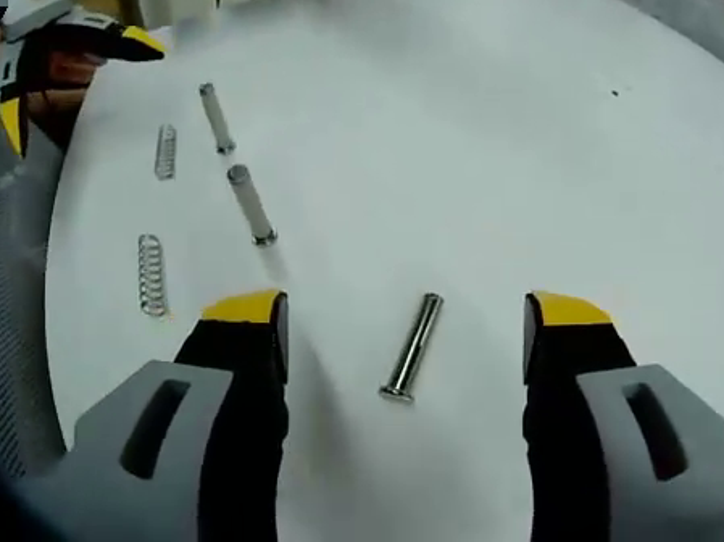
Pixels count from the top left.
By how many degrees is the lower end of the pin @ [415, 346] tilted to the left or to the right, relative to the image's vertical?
22° left.
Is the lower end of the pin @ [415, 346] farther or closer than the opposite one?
Closer.
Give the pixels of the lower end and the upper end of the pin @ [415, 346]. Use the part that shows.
[393, 399] and [435, 293]
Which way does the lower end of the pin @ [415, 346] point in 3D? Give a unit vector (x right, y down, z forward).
(-0.41, 0.81, -0.41)
